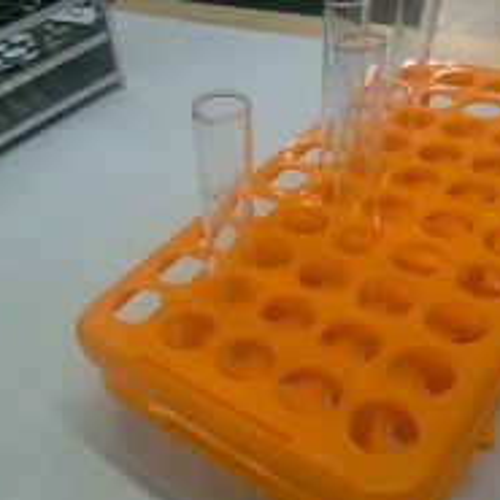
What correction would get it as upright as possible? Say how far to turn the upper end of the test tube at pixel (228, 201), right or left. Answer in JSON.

{"turn": "left", "degrees": 2}

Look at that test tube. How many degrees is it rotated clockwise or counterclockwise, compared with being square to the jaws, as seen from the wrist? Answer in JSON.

{"direction": "counterclockwise", "degrees": 6}

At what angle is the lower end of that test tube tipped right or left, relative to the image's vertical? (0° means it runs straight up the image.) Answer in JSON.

{"direction": "right", "degrees": 4}

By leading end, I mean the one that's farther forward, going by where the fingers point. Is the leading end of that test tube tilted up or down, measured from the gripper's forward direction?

down

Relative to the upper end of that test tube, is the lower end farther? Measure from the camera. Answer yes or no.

yes

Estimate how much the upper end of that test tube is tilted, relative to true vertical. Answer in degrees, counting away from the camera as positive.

-5

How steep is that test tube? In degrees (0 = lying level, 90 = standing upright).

84°

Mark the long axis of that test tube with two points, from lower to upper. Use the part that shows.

(235, 306) and (221, 89)

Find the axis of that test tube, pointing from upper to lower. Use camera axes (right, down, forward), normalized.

x=0.03, y=0.74, z=0.67

